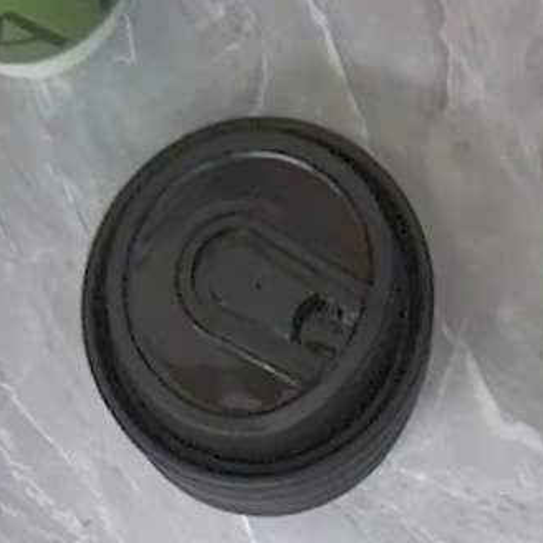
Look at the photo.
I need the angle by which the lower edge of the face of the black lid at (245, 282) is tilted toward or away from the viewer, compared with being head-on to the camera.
20 deg toward
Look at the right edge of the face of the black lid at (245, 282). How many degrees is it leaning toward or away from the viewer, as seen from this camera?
7 deg toward
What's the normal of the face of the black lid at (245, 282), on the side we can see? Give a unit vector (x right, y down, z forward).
(-0.09, -0.35, -0.93)
